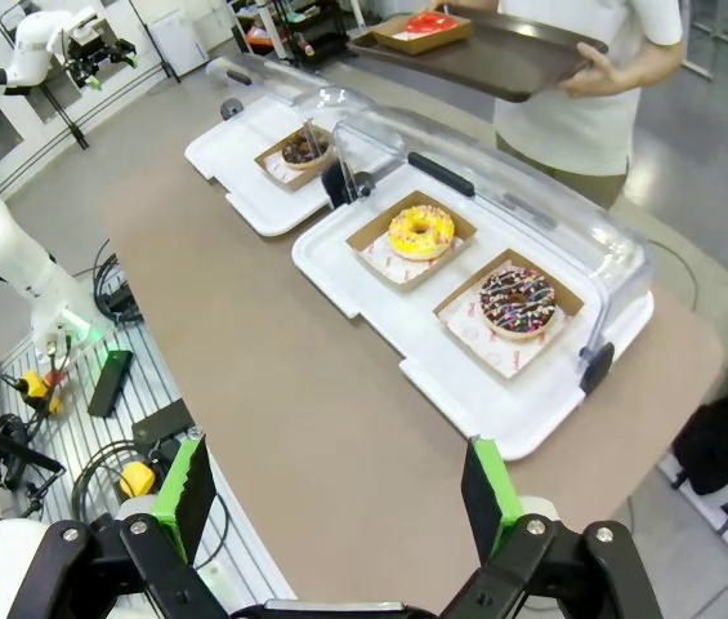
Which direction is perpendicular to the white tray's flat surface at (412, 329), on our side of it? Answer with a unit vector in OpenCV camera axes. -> x=-0.26, y=-0.51, z=-0.82
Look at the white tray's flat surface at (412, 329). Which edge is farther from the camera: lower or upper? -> the upper edge
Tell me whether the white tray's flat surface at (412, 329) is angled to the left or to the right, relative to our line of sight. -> to the left
